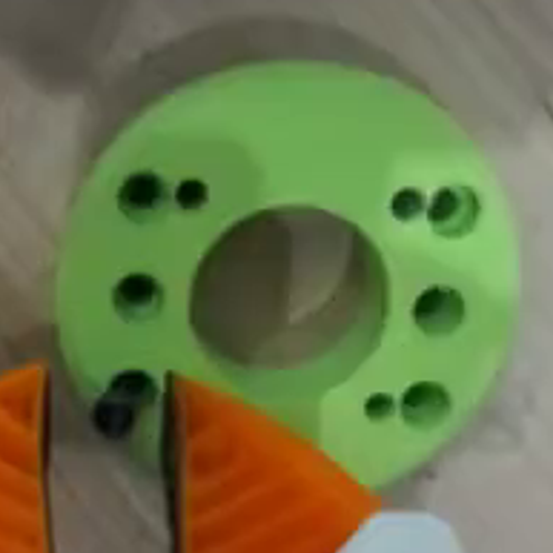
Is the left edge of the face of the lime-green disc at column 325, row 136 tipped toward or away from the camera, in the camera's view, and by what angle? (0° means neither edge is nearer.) Toward by 12°
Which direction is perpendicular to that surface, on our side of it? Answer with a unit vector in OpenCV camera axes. (0.16, 0.25, -0.96)
